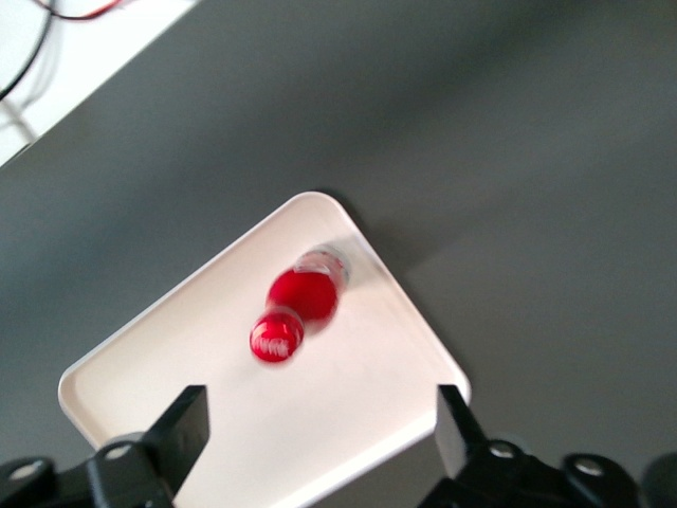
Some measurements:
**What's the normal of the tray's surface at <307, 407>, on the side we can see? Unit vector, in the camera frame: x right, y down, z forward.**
[-0.08, 0.16, -0.98]

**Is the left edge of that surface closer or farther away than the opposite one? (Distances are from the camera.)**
Farther away

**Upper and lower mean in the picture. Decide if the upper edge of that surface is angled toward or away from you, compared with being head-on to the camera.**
Toward

